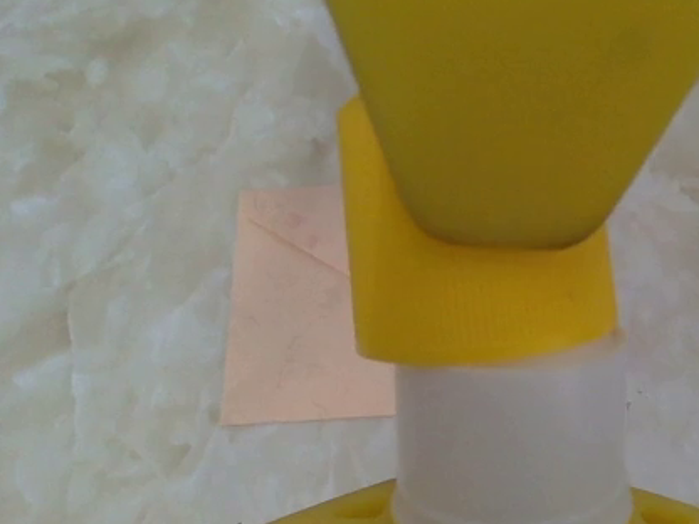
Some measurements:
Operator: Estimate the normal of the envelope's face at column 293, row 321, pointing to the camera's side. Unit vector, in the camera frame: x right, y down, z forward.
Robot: x=-0.24, y=-0.38, z=-0.89
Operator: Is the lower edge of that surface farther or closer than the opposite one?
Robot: closer
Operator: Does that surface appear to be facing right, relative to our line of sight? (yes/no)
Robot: no
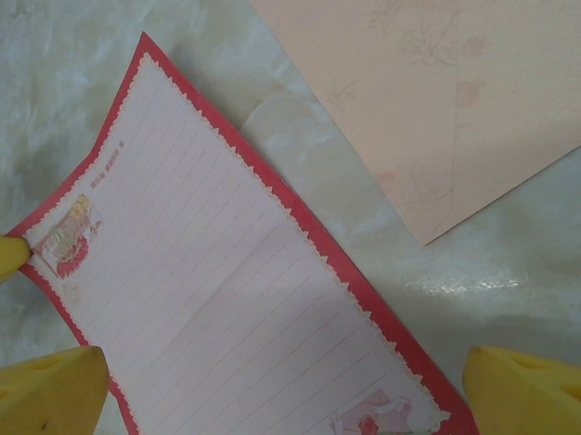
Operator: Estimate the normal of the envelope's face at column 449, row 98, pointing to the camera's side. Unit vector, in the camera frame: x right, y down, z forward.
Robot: x=-0.55, y=-0.07, z=-0.83
